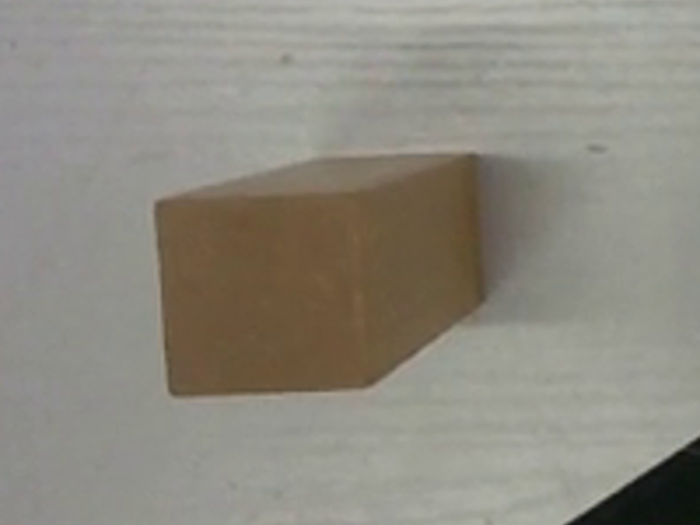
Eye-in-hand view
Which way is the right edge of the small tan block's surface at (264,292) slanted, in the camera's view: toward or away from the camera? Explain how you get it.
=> Normal (right, down, forward): [-0.32, 0.16, -0.93]
Result: toward the camera
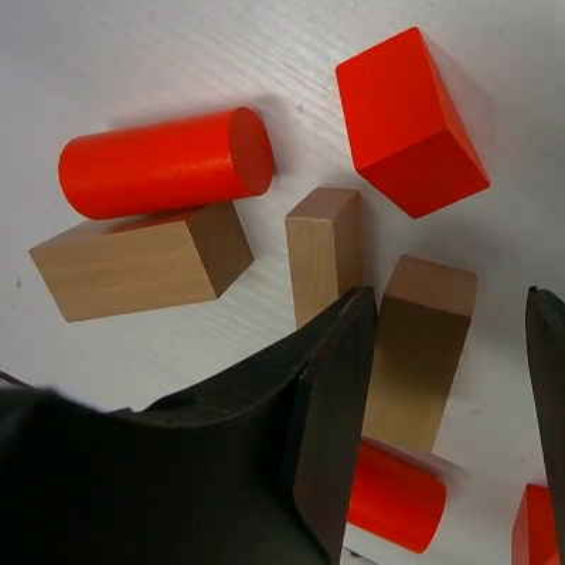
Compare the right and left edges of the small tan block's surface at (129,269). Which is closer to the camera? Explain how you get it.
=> Normal (right, down, forward): [-0.33, 0.45, -0.83]
Result: the right edge
